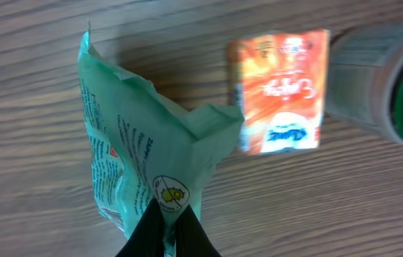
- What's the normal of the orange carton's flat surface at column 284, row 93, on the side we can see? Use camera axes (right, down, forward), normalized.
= x=0.17, y=0.33, z=-0.93
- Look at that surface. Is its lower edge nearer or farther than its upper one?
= farther
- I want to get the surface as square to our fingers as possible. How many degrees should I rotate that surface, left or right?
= turn it 4° left
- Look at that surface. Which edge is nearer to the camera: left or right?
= left
